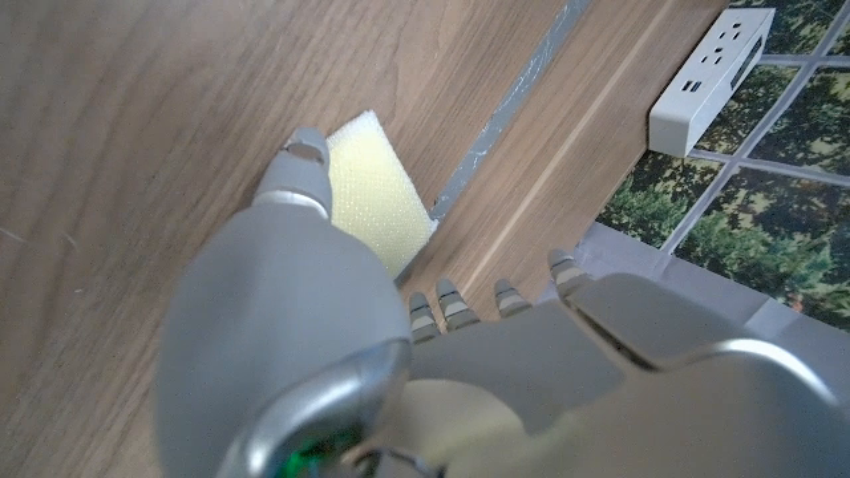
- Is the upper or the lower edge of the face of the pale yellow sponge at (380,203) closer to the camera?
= upper
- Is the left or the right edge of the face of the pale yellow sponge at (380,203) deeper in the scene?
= right
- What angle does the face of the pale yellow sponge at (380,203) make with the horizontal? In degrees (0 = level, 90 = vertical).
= 2°
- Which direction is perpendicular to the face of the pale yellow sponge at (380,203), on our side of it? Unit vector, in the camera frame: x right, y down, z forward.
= (0.55, 0.44, -0.70)
